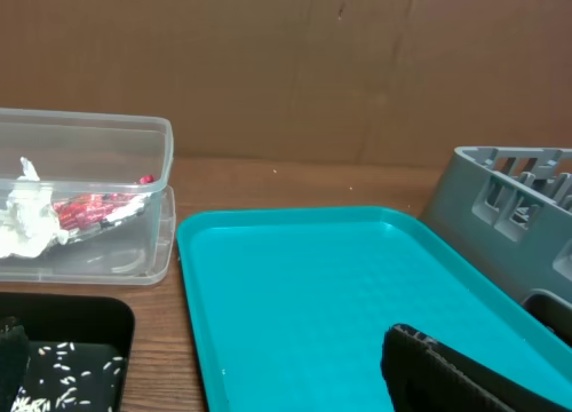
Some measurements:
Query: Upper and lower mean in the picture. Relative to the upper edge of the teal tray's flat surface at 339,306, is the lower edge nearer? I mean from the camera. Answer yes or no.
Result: Yes
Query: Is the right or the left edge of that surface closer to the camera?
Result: Left
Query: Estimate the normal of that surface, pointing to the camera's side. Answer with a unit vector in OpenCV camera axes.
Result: x=0.18, y=-0.86, z=-0.48
